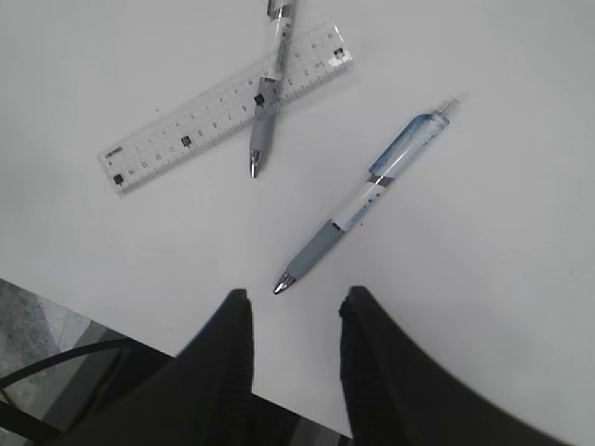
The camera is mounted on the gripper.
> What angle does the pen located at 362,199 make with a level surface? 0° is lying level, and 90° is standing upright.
1°
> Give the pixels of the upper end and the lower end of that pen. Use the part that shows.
453,97 and 276,294
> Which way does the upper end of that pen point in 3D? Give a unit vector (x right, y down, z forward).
[0.65, -0.74, -0.15]
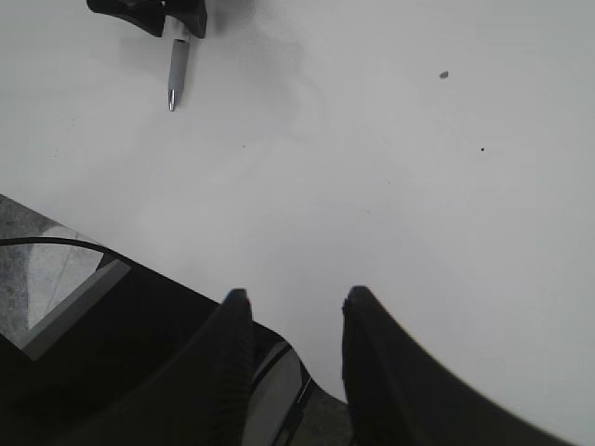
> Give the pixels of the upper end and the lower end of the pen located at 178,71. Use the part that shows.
184,28 and 171,111
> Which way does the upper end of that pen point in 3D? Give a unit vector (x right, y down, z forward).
[0.17, -0.98, -0.10]
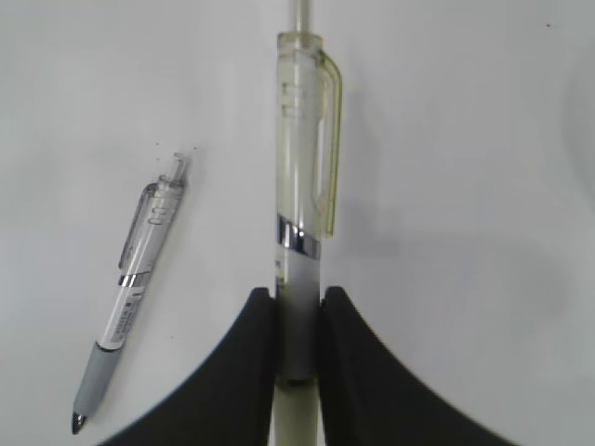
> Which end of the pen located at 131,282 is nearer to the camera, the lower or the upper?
the upper end
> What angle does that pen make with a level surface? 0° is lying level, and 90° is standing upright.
1°
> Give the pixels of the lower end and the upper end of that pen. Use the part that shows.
79,434 and 176,152
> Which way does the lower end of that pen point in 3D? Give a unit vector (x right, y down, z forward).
[-0.38, 0.88, 0.27]
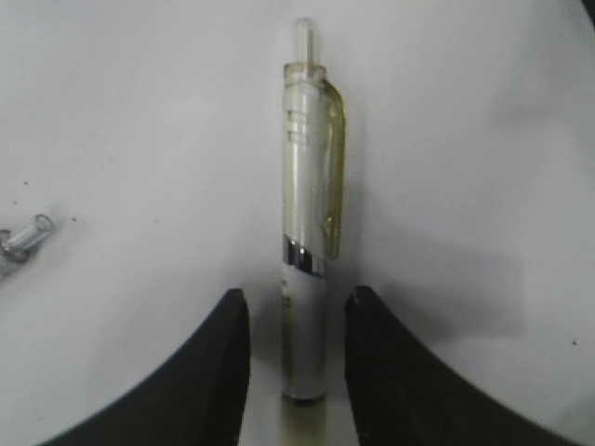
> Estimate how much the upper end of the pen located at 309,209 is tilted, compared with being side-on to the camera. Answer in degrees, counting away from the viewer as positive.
-3
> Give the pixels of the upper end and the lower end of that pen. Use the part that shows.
313,19 and 304,401
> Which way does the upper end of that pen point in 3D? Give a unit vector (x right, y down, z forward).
[0.02, -1.00, -0.07]
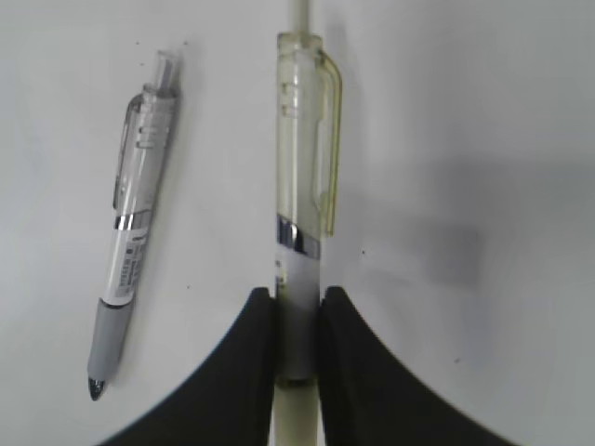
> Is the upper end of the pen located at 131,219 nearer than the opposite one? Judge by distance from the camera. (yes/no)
yes
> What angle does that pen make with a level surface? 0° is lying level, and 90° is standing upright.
1°
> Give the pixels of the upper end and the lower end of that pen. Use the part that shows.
160,51 and 99,400
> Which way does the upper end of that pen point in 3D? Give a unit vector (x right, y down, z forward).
[0.28, -0.87, -0.40]
